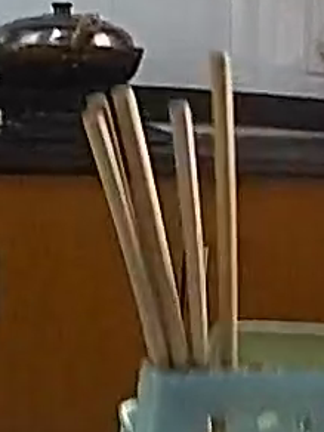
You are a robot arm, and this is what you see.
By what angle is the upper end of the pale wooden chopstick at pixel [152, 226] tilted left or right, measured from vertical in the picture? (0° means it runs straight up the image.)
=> Left by 12 degrees
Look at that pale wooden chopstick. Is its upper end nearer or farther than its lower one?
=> Nearer
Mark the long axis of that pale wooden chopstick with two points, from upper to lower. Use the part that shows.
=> [119, 85] and [180, 369]
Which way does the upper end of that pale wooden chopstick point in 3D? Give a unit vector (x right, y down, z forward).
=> (-0.17, -0.84, -0.52)
